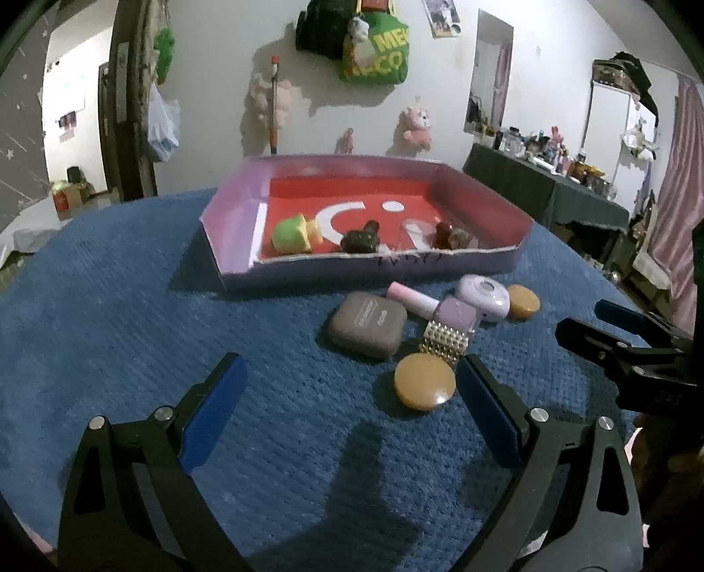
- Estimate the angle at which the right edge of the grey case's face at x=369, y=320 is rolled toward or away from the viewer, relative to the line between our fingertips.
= 6 degrees away from the viewer.
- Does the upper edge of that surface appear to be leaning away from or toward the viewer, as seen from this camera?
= Away from the viewer.
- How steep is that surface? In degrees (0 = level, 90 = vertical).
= 2 degrees.
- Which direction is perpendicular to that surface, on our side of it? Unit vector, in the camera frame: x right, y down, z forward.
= [0.11, -0.76, -0.64]
